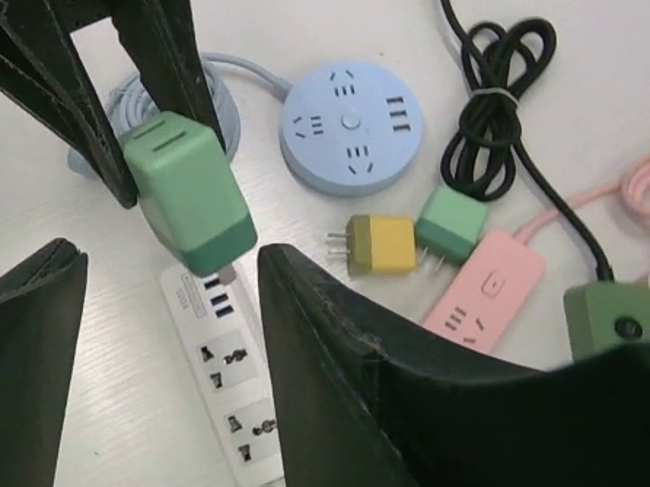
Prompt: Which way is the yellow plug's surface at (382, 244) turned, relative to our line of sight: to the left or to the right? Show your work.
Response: Normal (right, down, forward): [0.13, -0.24, -0.96]
Result: Right.

